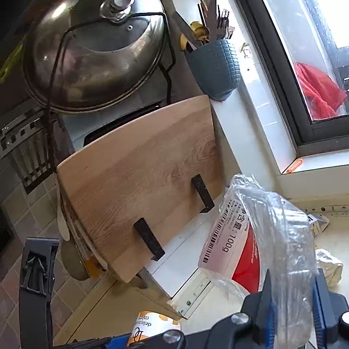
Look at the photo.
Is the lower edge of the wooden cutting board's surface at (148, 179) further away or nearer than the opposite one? Further away.
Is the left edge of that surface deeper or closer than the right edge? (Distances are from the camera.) Closer.
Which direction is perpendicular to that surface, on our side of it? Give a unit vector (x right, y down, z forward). [0.61, 0.15, -0.78]
